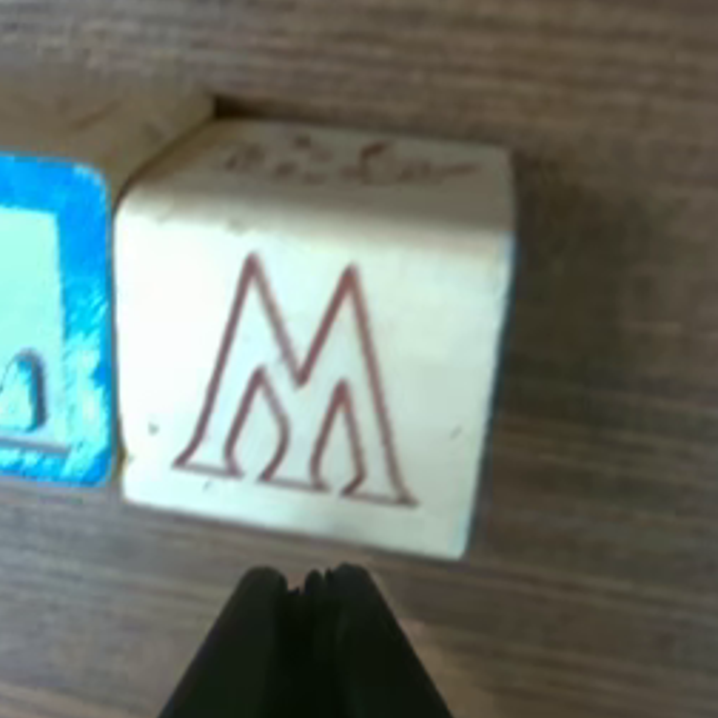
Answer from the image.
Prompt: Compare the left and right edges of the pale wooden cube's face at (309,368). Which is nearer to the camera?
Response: The right edge.

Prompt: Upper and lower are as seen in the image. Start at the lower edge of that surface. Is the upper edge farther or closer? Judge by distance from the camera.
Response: Closer.

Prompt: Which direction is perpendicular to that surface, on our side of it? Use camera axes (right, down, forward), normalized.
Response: (-0.13, 0.46, -0.88)

